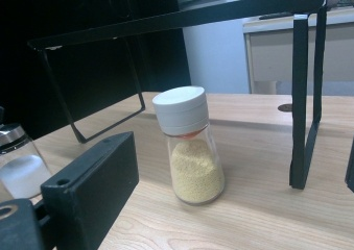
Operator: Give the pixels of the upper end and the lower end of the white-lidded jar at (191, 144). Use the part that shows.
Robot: (180, 87) and (202, 203)
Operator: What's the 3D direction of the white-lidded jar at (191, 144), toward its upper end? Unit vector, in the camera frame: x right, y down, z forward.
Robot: (-0.18, -0.87, -0.46)
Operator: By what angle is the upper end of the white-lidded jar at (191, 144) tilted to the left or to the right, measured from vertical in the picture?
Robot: 11° to the left
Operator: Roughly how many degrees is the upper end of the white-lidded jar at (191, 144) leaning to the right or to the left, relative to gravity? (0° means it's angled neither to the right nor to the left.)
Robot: 0°
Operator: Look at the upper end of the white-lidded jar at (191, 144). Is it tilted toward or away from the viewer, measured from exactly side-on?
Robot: toward the viewer
